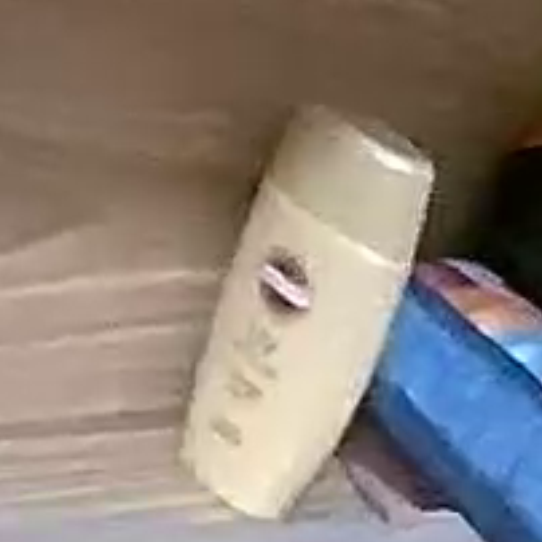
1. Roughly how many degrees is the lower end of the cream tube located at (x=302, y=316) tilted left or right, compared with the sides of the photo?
20° left
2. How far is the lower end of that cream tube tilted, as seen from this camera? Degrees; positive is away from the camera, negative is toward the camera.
20
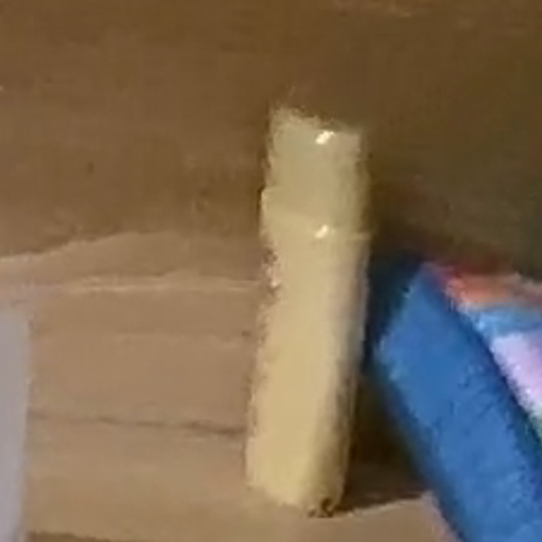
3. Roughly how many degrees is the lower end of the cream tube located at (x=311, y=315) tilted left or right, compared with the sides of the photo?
5° left
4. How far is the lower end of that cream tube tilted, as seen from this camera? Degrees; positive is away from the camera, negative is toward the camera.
22
